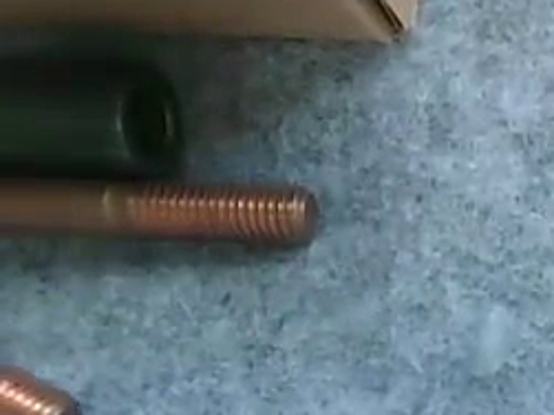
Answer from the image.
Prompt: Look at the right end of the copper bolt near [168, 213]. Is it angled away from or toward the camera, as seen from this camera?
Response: toward the camera

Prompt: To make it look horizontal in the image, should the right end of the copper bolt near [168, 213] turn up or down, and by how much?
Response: turn it up by 4 degrees

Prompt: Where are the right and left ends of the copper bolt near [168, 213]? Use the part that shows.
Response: [318, 223] and [0, 203]

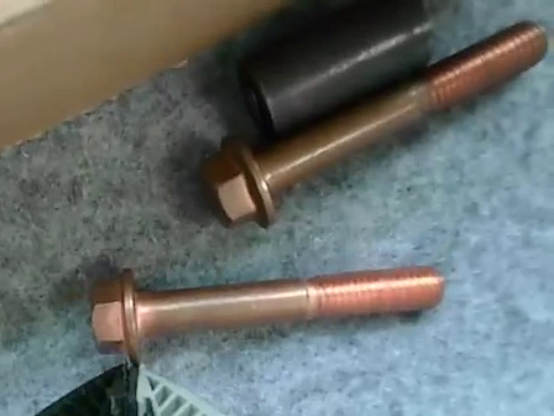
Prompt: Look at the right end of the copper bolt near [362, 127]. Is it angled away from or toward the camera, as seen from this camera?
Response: away from the camera

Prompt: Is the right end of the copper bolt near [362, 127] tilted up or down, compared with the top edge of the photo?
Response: up

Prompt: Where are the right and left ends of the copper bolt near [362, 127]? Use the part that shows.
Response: [546, 36] and [214, 200]

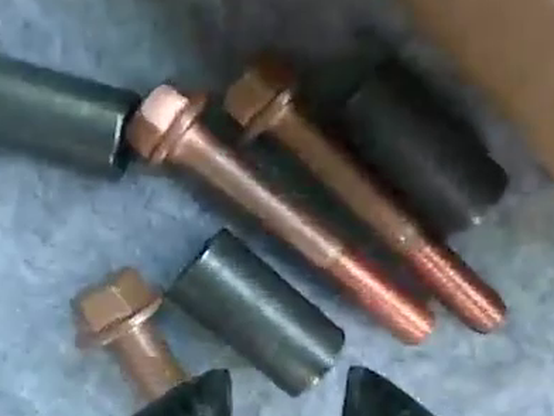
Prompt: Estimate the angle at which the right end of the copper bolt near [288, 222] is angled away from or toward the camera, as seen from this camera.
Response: away from the camera by 9 degrees

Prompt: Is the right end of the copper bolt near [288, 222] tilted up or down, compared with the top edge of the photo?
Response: down

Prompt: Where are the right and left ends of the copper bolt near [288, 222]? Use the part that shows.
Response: [429, 333] and [140, 106]

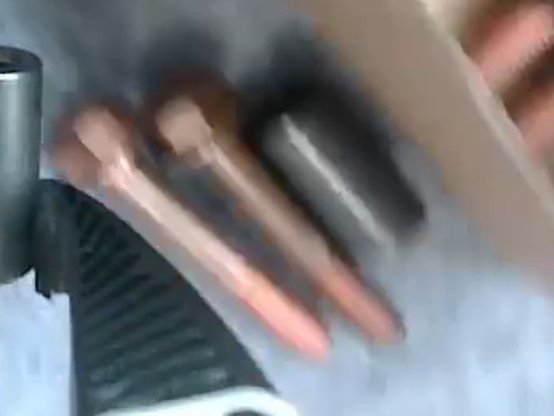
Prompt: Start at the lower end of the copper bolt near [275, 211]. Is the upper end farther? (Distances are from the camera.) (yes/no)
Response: no

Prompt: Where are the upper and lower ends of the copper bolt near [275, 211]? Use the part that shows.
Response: [174, 96] and [391, 344]

